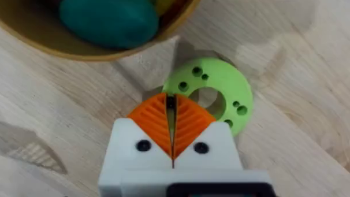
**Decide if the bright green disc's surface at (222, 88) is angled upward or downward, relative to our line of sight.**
Down

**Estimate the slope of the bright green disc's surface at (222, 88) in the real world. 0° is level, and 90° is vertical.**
1°

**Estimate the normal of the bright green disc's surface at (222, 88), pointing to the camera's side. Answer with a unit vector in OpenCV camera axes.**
x=0.01, y=0.32, z=-0.95

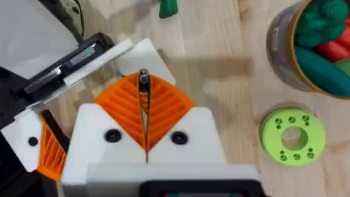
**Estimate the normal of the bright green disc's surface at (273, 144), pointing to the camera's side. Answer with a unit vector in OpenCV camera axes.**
x=0.01, y=0.17, z=-0.99

